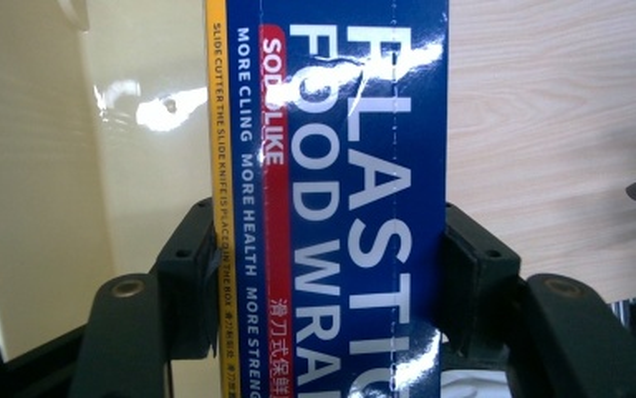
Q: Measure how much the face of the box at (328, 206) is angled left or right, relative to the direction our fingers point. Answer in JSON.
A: {"direction": "right", "degrees": 3}
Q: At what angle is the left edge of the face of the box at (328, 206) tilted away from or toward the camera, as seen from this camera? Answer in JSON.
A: {"direction": "toward", "degrees": 10}
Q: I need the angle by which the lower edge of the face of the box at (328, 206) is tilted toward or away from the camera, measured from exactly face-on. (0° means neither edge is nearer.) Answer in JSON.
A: {"direction": "away", "degrees": 6}
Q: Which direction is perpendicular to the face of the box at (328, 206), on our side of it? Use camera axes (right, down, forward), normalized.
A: [0.15, 0.09, -0.99]
